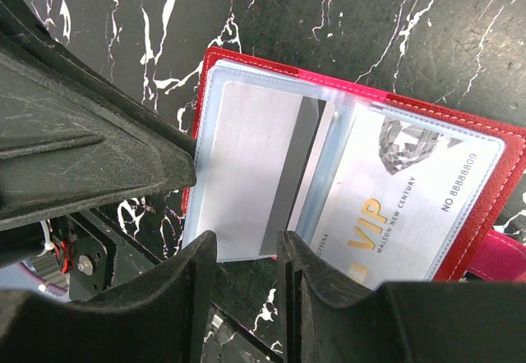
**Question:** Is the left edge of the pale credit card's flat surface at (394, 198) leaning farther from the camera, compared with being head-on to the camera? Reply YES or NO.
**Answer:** YES

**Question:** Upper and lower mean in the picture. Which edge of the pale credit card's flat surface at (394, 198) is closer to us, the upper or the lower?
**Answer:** Upper.

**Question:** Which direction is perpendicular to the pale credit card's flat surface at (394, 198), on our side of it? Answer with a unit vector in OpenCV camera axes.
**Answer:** x=-0.52, y=0.17, z=-0.84

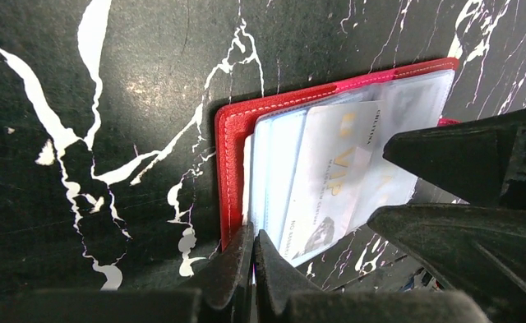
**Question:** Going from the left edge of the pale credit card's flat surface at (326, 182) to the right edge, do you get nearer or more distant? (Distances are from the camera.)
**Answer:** More distant.

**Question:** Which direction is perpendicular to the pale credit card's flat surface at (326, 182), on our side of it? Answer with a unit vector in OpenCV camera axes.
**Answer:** x=0.59, y=0.39, z=-0.70

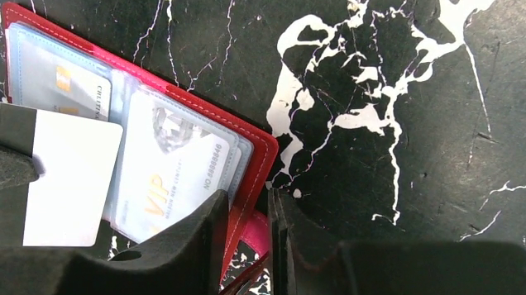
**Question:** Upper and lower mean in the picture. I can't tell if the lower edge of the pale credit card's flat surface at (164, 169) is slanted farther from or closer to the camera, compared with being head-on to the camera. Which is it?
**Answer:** Farther.

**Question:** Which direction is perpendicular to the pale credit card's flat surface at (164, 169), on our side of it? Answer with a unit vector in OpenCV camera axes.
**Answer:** x=-0.39, y=0.33, z=-0.86

